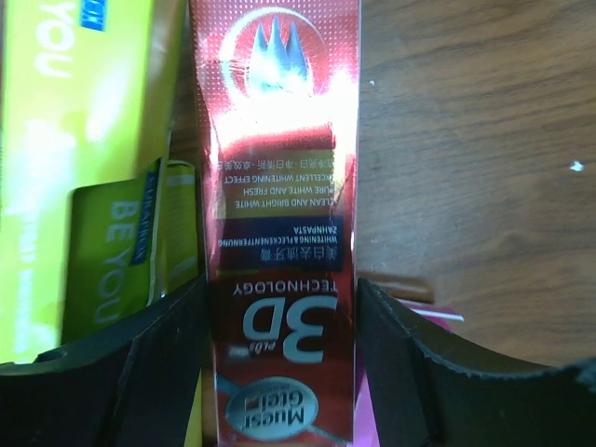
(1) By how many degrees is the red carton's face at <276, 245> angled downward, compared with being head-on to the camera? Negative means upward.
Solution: 10
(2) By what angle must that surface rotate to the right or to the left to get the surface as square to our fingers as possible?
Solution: turn it left by 2°
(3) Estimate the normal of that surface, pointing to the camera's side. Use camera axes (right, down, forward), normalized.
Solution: x=0.03, y=0.12, z=-0.99
